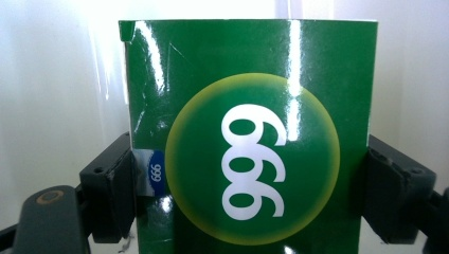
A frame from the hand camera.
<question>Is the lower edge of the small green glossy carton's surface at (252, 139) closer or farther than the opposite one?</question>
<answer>farther</answer>
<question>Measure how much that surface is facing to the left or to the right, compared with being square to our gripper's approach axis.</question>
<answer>0 degrees</answer>
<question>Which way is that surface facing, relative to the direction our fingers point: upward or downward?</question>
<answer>up</answer>
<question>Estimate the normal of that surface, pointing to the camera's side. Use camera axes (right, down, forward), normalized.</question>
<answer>(0.01, 0.12, -0.99)</answer>
